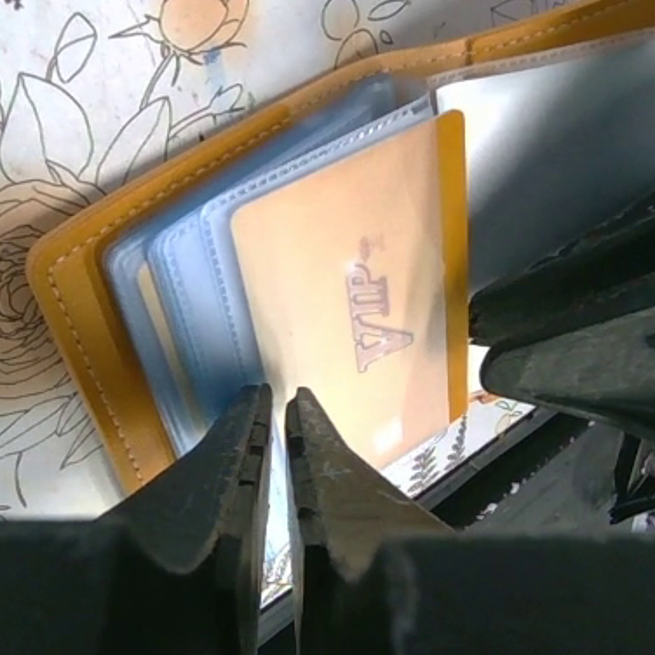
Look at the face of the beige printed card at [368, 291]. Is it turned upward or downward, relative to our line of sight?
downward

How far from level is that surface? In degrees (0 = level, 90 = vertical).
10 degrees

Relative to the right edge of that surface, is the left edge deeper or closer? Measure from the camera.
closer

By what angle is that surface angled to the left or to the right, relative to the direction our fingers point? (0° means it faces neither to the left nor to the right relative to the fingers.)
33 degrees to the right

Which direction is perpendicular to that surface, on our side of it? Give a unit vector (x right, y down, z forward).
(0.56, 0.46, -0.69)

